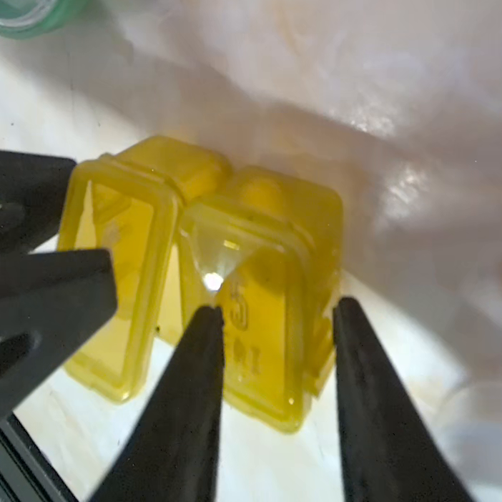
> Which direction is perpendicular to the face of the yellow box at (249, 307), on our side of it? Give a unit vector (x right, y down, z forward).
(-0.51, 0.36, -0.78)
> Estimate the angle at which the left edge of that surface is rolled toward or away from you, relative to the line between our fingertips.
27° away from me.
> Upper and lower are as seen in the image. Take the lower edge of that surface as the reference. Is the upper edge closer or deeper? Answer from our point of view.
Closer.
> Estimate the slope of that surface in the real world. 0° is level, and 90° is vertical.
9°.
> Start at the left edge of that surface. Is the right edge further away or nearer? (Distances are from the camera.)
Nearer.
